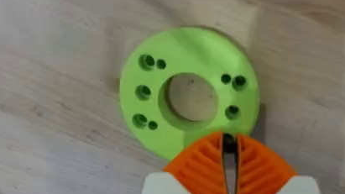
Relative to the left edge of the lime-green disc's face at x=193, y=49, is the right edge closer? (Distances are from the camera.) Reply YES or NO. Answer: YES
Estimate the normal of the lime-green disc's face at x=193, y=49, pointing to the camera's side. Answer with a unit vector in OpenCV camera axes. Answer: x=-0.20, y=0.23, z=-0.95
